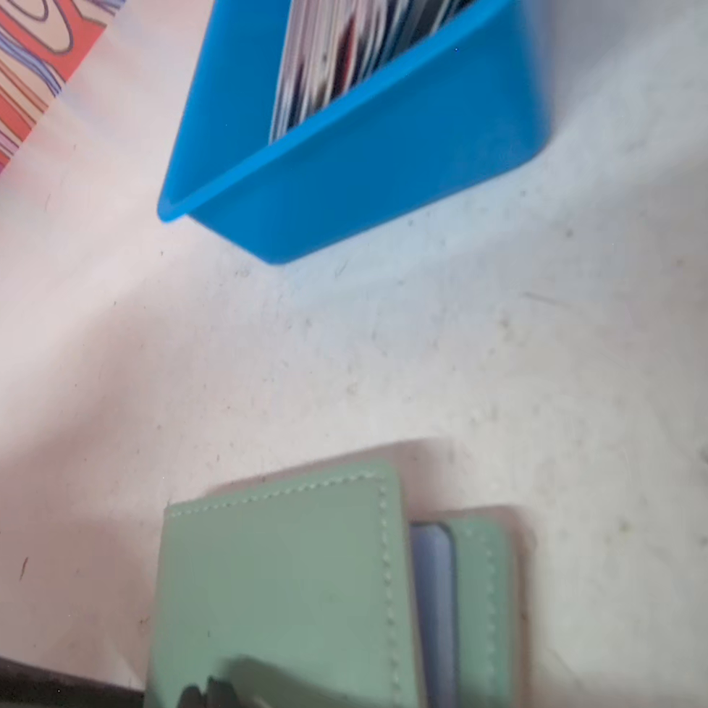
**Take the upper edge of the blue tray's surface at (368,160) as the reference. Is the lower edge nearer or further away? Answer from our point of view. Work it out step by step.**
Normal (right, down, forward): x=0.01, y=0.95, z=-0.32
Result: further away

